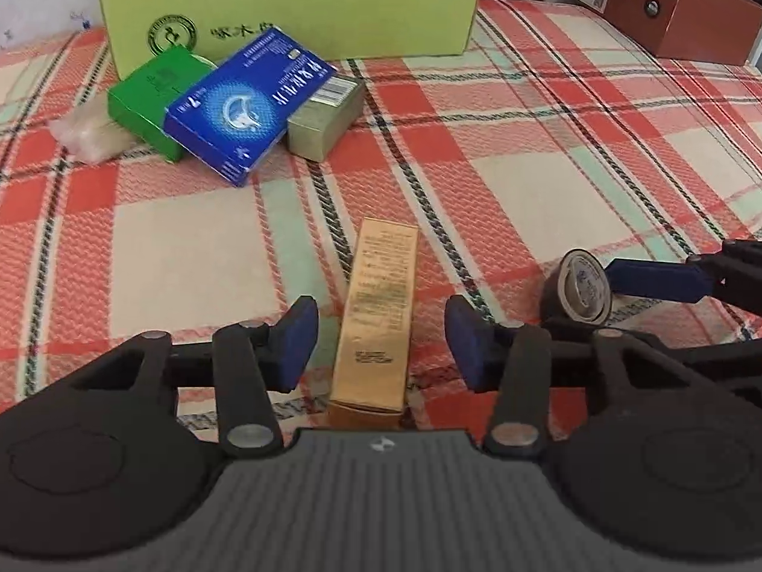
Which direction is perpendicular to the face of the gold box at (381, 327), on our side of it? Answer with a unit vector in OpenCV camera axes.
[0.09, -0.56, -0.82]
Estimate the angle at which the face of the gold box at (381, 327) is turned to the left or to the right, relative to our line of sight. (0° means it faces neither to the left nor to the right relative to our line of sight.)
6° right.
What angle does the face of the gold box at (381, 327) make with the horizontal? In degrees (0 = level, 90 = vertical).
3°.
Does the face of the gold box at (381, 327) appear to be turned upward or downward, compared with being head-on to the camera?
Up.
